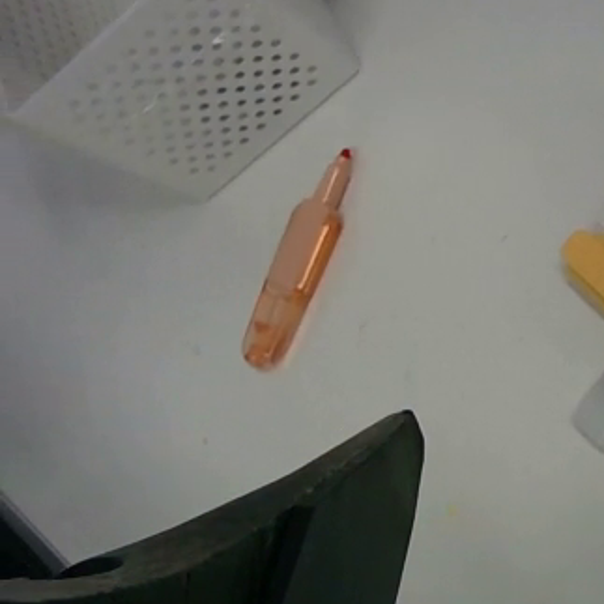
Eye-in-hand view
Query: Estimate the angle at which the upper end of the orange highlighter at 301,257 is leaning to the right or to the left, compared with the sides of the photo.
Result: 23° right
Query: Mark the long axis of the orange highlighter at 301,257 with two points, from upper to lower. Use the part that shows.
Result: 348,149 and 254,367
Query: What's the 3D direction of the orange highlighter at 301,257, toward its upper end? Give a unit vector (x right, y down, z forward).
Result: [0.37, -0.93, -0.04]
